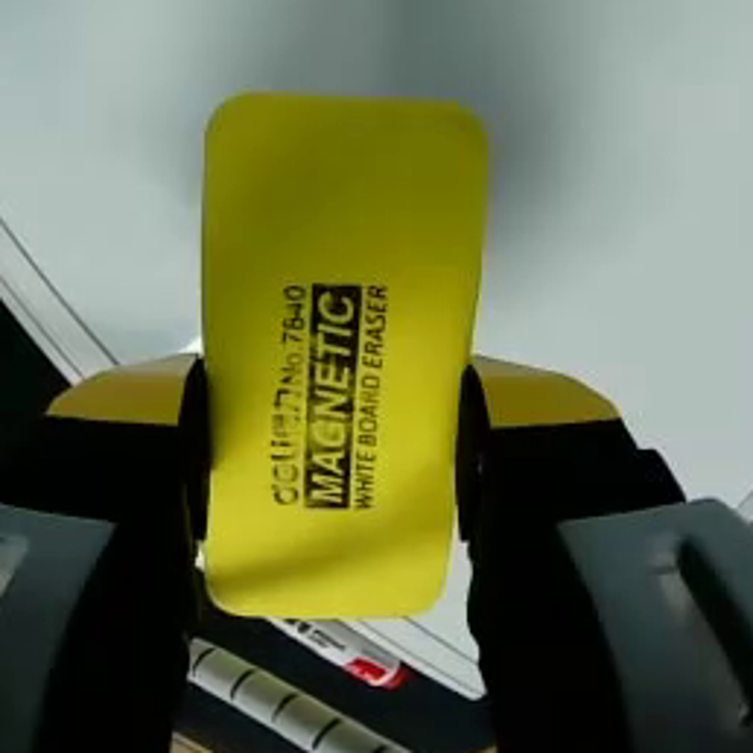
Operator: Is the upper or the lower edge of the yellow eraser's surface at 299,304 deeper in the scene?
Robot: The lower edge.
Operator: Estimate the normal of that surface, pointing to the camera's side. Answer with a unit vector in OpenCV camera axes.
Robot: x=0.11, y=0.33, z=-0.94
